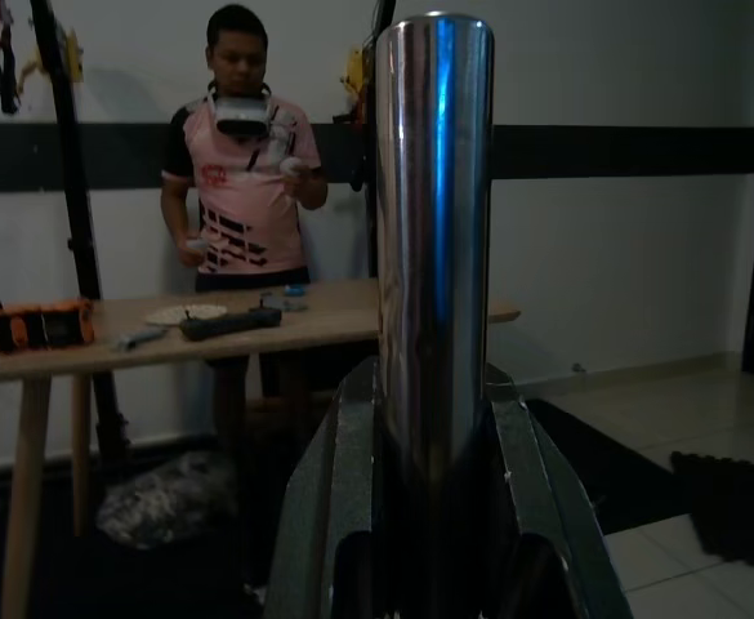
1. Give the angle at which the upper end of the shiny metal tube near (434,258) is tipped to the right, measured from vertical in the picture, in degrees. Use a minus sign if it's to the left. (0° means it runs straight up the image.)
1
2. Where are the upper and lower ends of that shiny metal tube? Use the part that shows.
(440,13) and (428,484)
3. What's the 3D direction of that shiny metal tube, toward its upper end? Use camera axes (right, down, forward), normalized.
(0.02, -1.00, -0.06)
